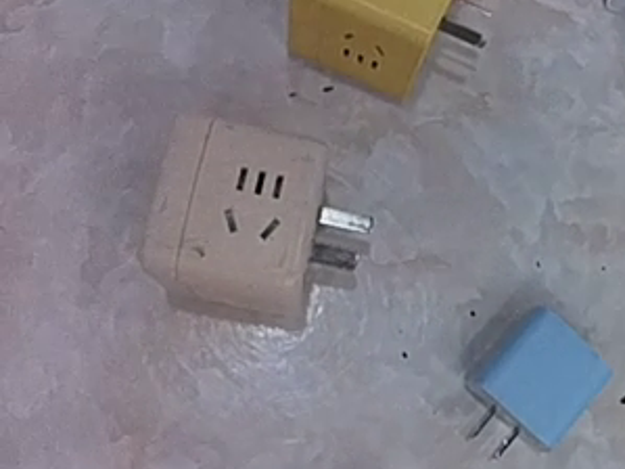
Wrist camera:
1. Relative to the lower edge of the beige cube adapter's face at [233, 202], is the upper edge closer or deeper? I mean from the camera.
Deeper
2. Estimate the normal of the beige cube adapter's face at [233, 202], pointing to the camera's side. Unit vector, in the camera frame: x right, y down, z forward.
x=0.03, y=-0.21, z=-0.98
